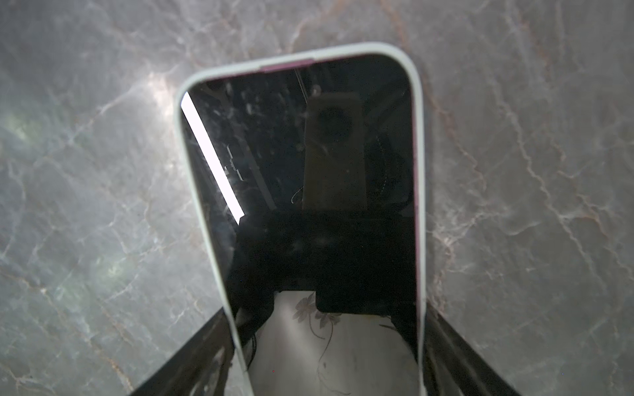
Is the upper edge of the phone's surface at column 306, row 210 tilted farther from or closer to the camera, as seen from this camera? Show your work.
Normal (right, down, forward): [-0.05, 0.25, -0.97]
Result: Closer
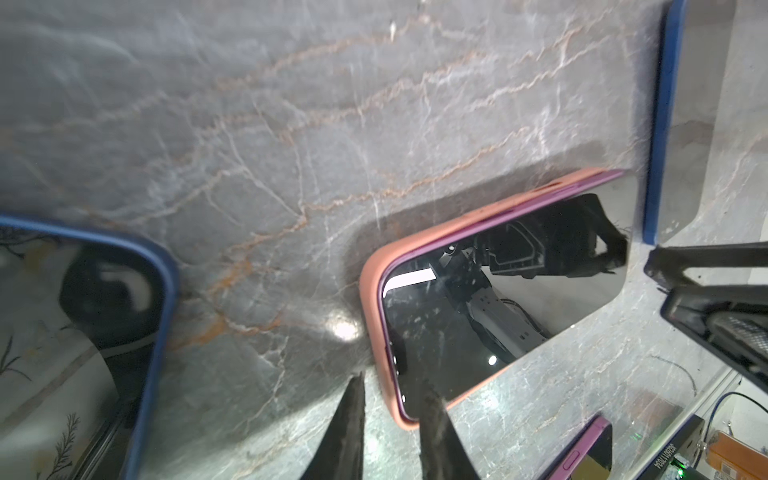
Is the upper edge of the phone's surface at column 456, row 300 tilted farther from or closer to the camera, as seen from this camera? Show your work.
Normal (right, down, forward): [0.39, 0.22, -0.89]
Result: Closer
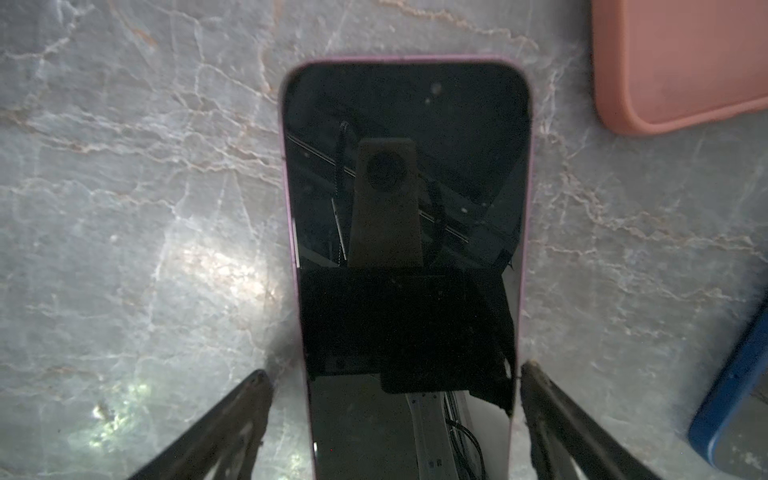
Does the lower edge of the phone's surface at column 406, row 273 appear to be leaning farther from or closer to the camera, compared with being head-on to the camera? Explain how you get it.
Normal (right, down, forward): [0.02, 0.18, -0.98]
Result: Farther
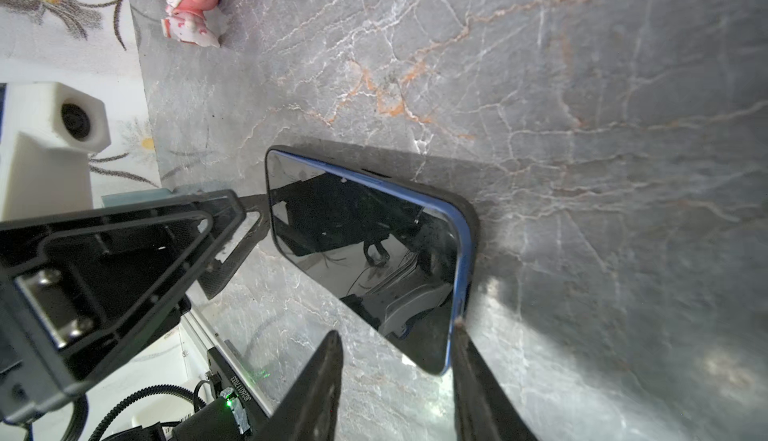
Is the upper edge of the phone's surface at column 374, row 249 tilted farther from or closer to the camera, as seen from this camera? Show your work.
Normal (right, down, forward): [-0.66, 0.30, -0.69]
Result: Closer
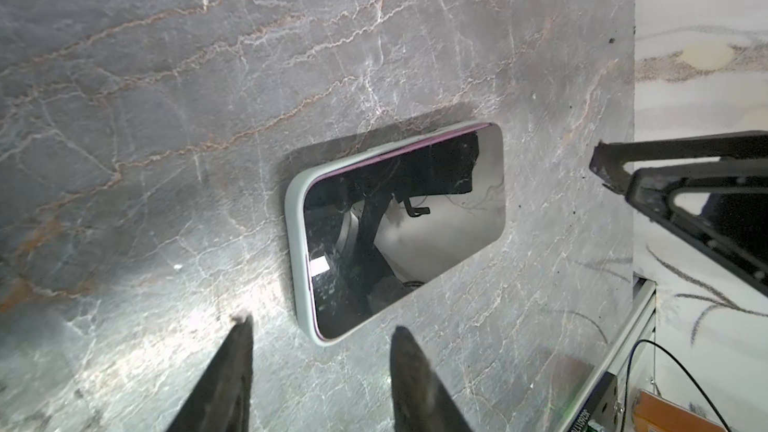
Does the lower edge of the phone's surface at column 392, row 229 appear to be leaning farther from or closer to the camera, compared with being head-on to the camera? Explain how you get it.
Normal (right, down, forward): [0.71, 0.21, -0.67]
Result: Farther
